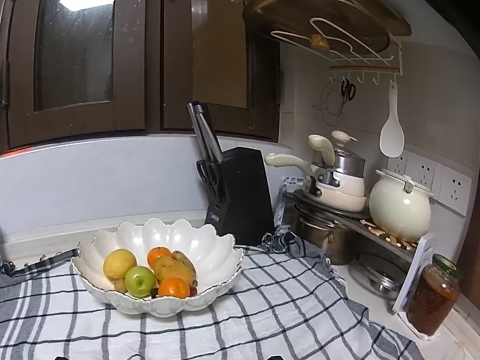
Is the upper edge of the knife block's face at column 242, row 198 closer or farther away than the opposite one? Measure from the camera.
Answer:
closer
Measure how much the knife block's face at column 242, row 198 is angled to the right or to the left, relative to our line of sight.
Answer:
32° right
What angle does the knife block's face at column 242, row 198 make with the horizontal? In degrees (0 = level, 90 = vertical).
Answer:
89°
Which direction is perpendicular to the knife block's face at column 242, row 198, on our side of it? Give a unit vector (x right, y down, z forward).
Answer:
(0.51, 0.17, -0.84)
